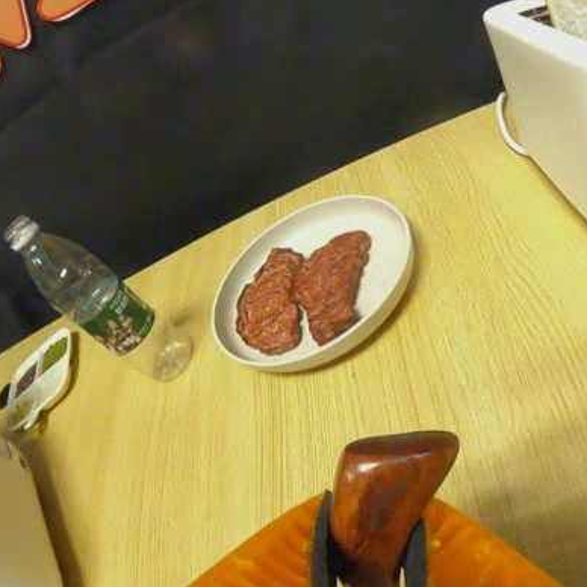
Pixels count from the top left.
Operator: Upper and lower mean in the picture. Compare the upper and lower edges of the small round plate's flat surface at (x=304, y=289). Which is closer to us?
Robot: The lower edge
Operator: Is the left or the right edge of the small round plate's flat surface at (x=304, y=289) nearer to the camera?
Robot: The right edge
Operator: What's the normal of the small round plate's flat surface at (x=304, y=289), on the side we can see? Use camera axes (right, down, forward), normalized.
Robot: [-0.47, -0.60, -0.65]
